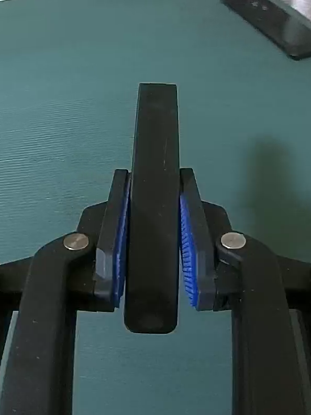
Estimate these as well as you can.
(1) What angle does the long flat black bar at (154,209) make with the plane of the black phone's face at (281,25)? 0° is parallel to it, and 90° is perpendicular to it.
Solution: 7 degrees
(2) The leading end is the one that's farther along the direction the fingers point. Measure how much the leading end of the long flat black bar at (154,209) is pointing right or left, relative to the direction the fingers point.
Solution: Right by 2 degrees
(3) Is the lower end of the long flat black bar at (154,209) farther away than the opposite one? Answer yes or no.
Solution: No
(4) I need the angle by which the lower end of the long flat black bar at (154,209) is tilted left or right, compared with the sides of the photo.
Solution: Left by 1 degree
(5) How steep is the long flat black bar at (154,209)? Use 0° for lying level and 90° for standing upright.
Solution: 7 degrees
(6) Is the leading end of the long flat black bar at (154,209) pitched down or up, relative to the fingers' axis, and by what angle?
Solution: Up by 34 degrees
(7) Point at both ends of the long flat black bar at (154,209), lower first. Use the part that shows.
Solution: (151,333) and (156,83)
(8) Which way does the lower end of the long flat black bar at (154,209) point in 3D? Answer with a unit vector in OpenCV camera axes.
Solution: [-0.02, 0.93, -0.36]
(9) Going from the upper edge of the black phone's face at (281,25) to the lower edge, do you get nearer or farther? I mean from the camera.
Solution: Nearer
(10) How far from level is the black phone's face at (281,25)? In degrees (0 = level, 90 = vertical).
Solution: 1 degree
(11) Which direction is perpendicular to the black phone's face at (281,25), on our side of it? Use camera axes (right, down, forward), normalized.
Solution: [0.05, -0.47, -0.88]
